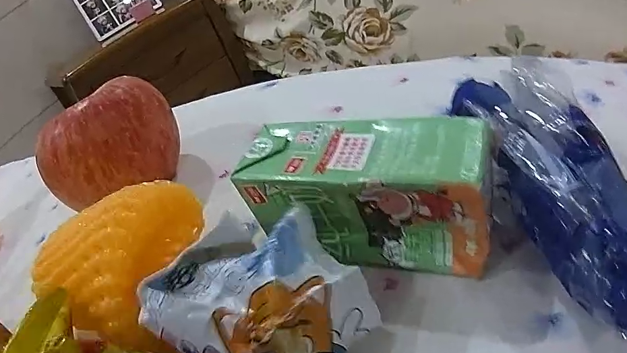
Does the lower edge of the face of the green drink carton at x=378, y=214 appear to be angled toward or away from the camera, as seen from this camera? away
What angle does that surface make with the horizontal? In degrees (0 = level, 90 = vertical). 90 deg
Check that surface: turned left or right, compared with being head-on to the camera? left
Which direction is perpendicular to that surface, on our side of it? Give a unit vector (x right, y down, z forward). (-0.31, 0.64, -0.70)
